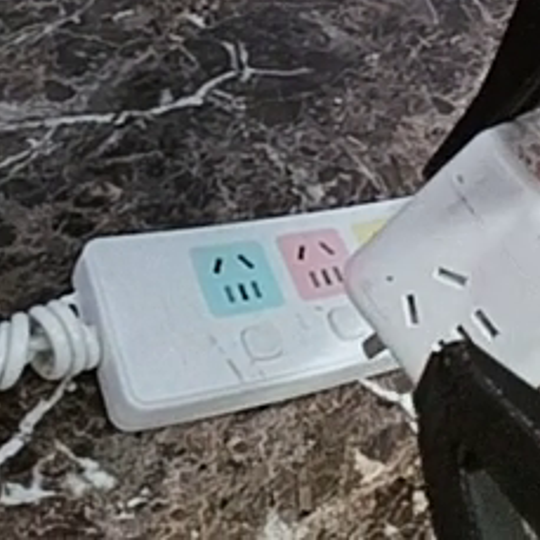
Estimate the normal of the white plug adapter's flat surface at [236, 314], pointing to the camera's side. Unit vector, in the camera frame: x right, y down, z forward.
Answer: [0.36, -0.52, -0.77]
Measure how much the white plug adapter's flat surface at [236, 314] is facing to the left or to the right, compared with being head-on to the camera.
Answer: 23° right
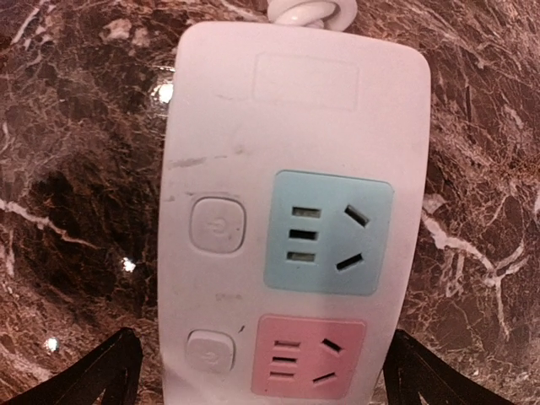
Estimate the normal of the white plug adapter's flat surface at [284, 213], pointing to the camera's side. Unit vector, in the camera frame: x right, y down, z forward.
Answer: [-0.02, 0.10, -0.99]
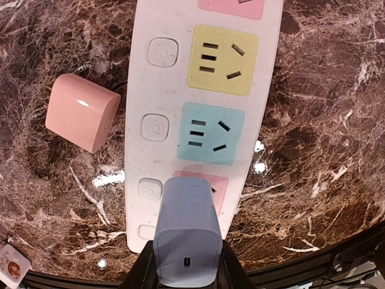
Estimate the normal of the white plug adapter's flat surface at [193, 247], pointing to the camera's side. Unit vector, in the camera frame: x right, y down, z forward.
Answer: [0.01, 0.26, -0.96]
